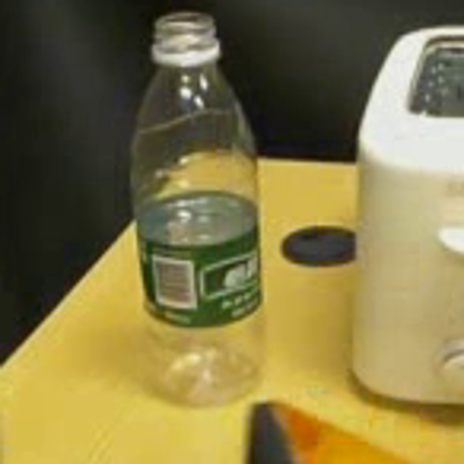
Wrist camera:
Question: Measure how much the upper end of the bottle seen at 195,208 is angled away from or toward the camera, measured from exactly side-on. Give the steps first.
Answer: Ends: upper 183,13; lower 206,402
Axis, lower to upper (right, down, forward): [-0.04, -0.92, -0.39]
Result: Toward by 23 degrees.

